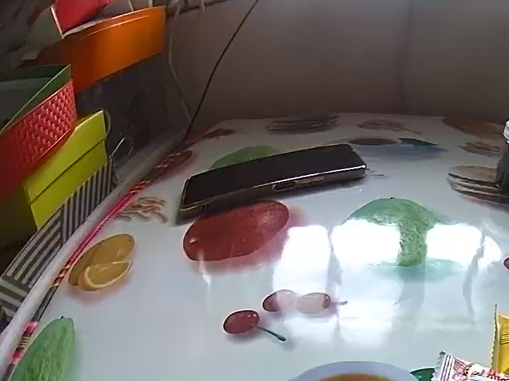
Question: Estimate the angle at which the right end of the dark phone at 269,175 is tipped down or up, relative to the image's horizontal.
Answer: 13° up

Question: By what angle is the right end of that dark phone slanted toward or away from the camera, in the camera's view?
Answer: 3° away from the camera

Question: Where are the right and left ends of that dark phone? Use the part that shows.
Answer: 366,158 and 176,202

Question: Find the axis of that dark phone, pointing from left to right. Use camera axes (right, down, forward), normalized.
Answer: (0.98, -0.19, 0.01)

